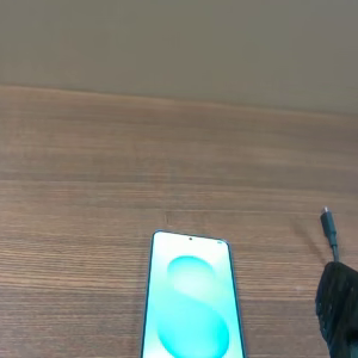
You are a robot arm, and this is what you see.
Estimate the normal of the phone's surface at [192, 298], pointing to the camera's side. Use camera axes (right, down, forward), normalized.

(0.17, -0.81, -0.56)

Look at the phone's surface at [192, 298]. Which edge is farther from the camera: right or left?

Right.

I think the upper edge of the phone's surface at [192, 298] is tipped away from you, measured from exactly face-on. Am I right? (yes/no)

Yes.

